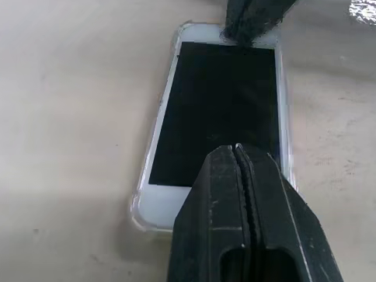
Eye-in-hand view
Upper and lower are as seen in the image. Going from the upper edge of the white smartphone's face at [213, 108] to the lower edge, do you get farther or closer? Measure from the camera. closer
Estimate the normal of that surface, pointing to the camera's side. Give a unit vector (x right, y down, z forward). (-0.04, -0.57, -0.82)
